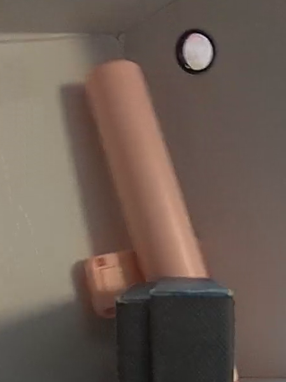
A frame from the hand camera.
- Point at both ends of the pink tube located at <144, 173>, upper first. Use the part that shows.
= <108, 62> and <179, 286>
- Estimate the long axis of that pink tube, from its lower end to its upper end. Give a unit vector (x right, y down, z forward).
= x=-0.30, y=-0.95, z=0.04
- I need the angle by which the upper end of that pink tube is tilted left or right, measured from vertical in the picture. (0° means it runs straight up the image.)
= 17° left
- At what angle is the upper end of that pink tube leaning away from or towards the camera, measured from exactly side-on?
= 5° away
